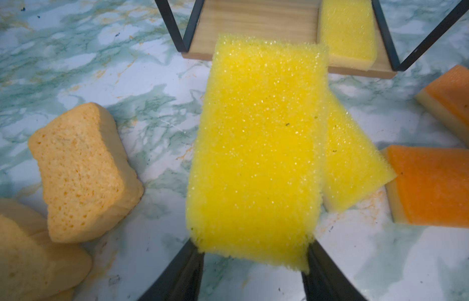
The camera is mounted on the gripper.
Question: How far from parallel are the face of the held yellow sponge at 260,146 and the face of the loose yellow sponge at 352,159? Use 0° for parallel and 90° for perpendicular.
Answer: 9°

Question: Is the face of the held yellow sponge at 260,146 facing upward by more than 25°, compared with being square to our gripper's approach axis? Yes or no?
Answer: yes

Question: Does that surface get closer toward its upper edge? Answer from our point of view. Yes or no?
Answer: no

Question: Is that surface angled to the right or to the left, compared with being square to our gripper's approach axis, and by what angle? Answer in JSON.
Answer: {"direction": "right", "degrees": 1}

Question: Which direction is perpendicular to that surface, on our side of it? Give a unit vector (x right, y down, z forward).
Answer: x=-0.08, y=-0.19, z=-0.98

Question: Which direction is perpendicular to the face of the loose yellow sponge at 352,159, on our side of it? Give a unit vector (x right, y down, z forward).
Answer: x=-0.08, y=-0.35, z=-0.93

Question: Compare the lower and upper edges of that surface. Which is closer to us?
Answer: the lower edge

